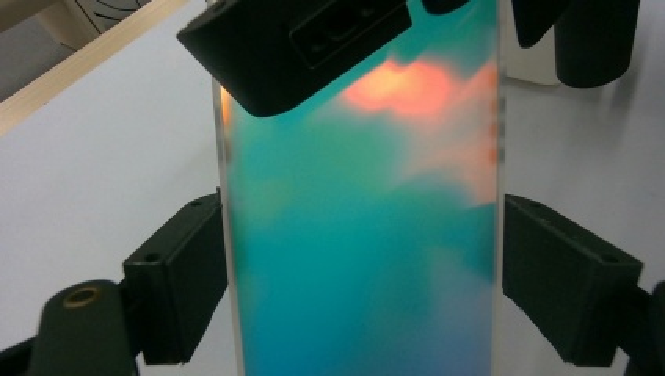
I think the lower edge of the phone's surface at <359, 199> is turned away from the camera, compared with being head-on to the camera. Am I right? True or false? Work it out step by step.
Normal (right, down, forward): [0.02, 0.14, -0.99]
Result: true
